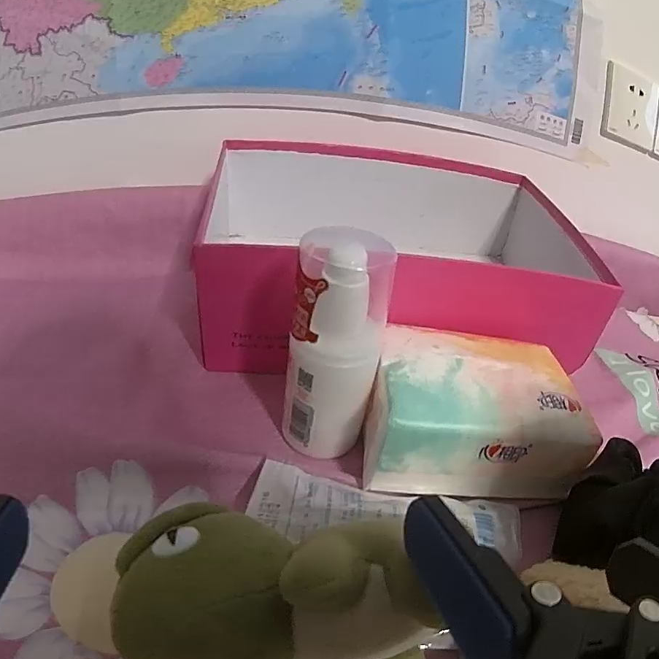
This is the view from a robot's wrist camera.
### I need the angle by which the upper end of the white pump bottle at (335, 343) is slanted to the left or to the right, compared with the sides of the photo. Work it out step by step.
Ends: upper (348, 227); lower (317, 458)
Result: right by 8 degrees

